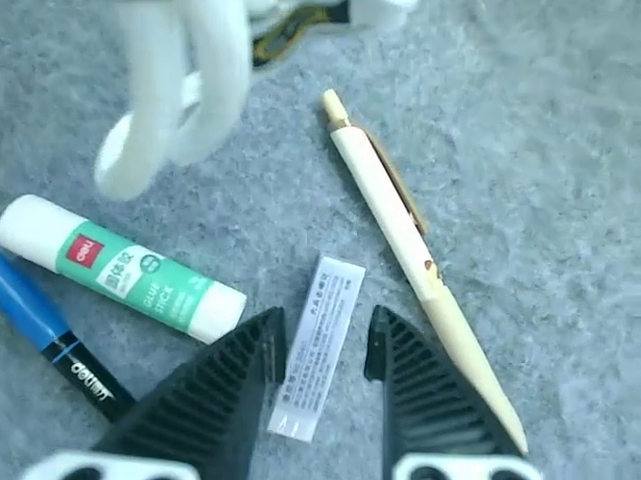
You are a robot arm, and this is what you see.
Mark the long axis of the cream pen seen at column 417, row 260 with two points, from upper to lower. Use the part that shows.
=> column 326, row 90 and column 522, row 454
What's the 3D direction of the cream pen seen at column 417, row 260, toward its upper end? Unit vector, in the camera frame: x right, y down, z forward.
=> x=-0.47, y=-0.88, z=-0.01
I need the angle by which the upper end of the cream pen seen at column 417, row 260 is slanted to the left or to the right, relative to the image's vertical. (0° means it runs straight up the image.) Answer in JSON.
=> {"direction": "left", "degrees": 28}
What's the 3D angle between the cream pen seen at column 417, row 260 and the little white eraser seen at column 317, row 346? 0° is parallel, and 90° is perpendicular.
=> 45 degrees.
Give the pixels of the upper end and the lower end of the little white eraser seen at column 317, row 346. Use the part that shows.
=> column 343, row 261 and column 289, row 438
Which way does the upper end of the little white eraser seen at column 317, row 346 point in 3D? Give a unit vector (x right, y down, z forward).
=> x=0.29, y=-0.96, z=-0.02
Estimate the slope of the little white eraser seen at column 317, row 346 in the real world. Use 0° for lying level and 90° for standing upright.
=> 0 degrees.
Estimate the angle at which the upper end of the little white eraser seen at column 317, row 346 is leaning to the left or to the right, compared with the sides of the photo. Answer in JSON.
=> {"direction": "right", "degrees": 17}
